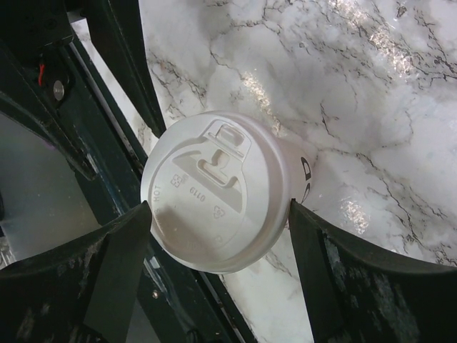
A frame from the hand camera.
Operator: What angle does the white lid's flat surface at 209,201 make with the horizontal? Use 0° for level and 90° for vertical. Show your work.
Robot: Normal (right, down, forward): [-0.39, -0.06, -0.92]
Up: [-0.55, 0.13, -0.82]
Result: 16°
